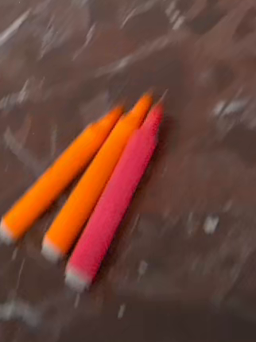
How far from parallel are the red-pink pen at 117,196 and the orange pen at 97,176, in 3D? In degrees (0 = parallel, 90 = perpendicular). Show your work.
Ends: upper 161,104; lower 72,288
Axis, lower to upper (right, down, forward): (0.43, -0.84, 0.32)
Other ends: upper 147,93; lower 47,258
Other axis, lower to upper: (0.51, -0.83, 0.23)
Result: 7 degrees
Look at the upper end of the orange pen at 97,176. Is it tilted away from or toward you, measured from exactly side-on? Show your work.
Ends: upper 147,93; lower 47,258
Axis, lower to upper (right, down, forward): (0.51, -0.83, 0.23)
Result: away
